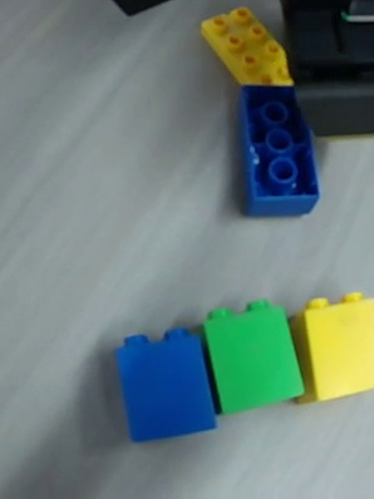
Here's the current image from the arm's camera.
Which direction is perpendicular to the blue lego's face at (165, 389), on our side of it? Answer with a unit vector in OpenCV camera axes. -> [0.04, -0.32, -0.95]
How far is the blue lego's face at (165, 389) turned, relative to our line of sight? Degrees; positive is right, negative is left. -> 0
